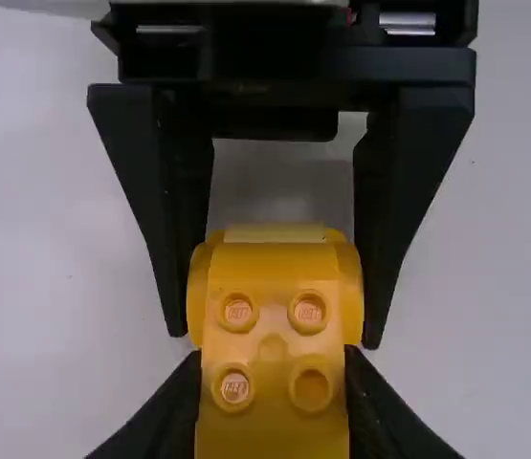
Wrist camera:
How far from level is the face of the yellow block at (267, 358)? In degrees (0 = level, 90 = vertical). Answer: 2 deg.
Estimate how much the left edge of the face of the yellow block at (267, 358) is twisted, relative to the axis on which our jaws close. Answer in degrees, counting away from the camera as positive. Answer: -1
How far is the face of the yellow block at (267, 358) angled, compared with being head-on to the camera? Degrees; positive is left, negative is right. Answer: 0
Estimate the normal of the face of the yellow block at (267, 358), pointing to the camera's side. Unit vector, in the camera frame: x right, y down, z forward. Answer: [-0.01, -0.43, -0.90]
